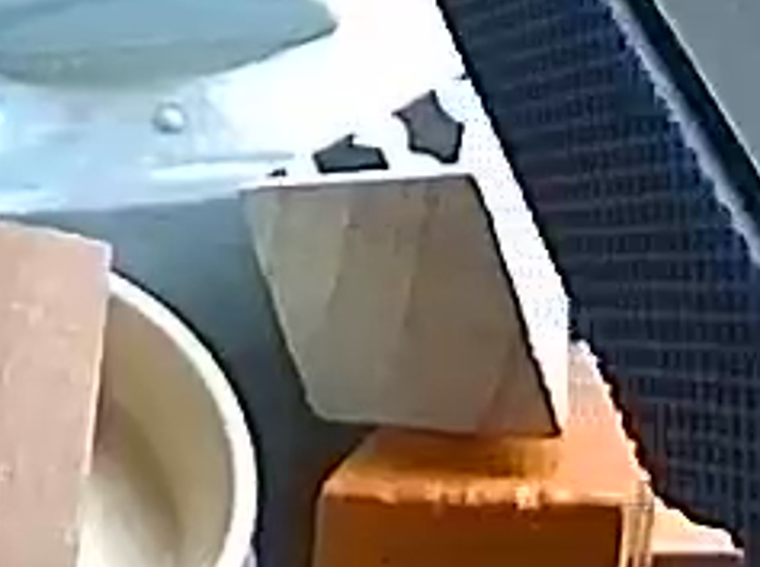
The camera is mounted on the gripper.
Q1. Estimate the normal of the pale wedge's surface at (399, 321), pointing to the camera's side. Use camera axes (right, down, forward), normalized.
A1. [-0.66, 0.38, -0.64]

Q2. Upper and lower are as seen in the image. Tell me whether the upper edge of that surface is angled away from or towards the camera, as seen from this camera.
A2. Towards the camera

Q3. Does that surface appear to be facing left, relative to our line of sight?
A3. Yes

